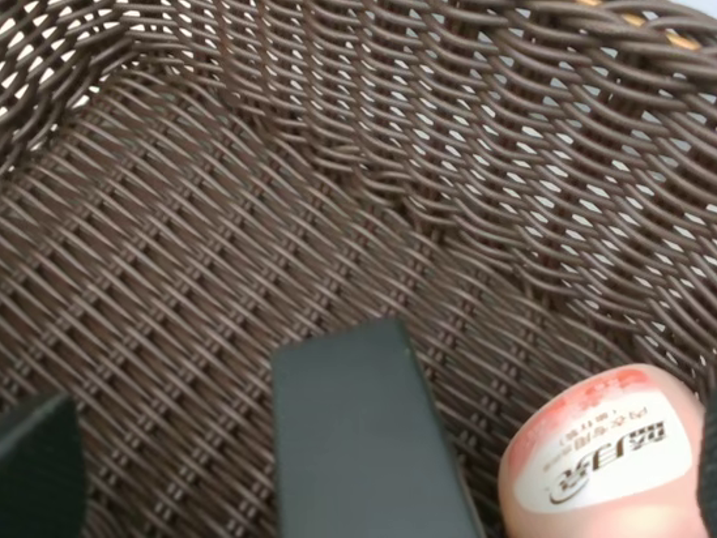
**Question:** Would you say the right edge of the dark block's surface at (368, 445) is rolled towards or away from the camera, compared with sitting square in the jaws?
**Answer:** towards

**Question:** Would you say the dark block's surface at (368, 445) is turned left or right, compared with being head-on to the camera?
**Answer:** left

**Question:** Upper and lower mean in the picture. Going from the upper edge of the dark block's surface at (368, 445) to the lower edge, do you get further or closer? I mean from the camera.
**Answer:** closer

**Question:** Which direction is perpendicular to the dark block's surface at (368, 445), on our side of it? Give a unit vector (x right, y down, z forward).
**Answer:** (-0.19, -0.85, -0.49)

